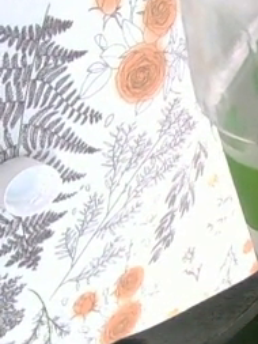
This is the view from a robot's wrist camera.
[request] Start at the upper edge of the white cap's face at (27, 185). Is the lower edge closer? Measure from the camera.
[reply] no
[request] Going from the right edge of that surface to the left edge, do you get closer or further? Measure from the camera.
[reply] closer
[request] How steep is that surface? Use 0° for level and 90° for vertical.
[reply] 1 degree
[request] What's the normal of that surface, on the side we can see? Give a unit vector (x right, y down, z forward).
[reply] x=0.68, y=0.41, z=-0.61
